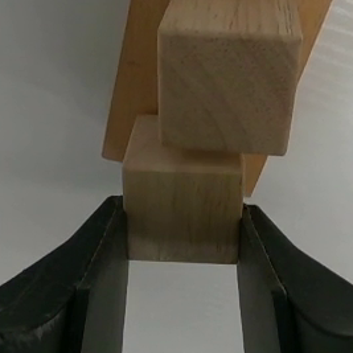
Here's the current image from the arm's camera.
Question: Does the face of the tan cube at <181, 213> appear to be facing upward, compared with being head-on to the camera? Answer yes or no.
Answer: No.

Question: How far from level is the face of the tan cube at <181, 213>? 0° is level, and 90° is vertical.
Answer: 6°.

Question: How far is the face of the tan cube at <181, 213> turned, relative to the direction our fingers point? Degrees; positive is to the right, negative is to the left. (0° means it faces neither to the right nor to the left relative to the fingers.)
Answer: -4

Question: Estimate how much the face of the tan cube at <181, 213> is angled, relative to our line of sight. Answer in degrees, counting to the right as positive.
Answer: -5

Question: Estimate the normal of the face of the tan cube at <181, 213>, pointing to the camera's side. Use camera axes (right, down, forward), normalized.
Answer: (-0.08, 0.53, -0.84)

